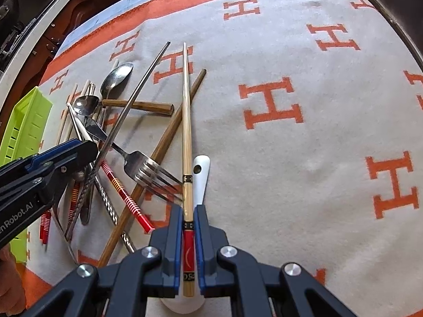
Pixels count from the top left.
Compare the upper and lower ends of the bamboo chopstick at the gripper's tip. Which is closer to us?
Lower

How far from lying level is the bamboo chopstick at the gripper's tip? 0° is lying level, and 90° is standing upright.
8 degrees

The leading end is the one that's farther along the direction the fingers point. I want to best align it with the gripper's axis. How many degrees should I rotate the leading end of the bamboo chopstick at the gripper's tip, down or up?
Turn it 45 degrees down

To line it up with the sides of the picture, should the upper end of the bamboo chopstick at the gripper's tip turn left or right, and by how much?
Turn it 1 degree right

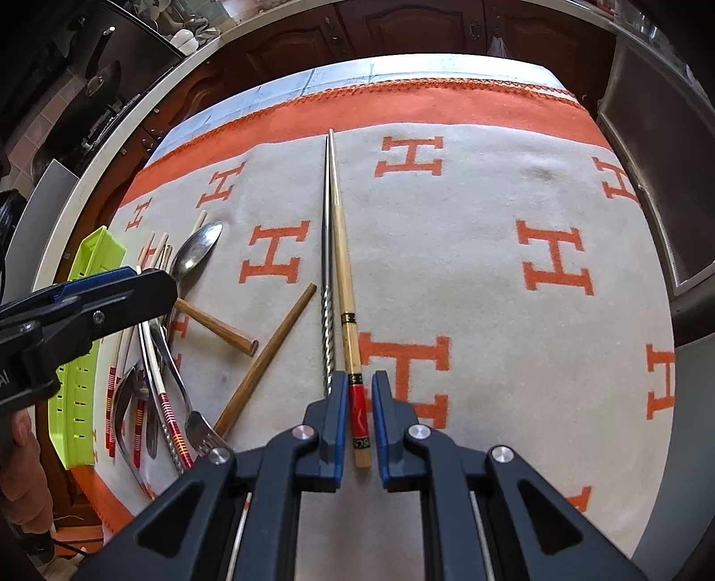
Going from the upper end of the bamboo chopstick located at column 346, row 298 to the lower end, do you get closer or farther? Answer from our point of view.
Closer

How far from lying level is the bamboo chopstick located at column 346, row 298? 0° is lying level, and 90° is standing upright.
0 degrees

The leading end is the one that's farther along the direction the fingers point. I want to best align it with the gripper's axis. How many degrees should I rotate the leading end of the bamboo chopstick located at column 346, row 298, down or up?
Turn it 55 degrees down

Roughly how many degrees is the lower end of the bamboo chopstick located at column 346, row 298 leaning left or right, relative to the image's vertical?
6 degrees right

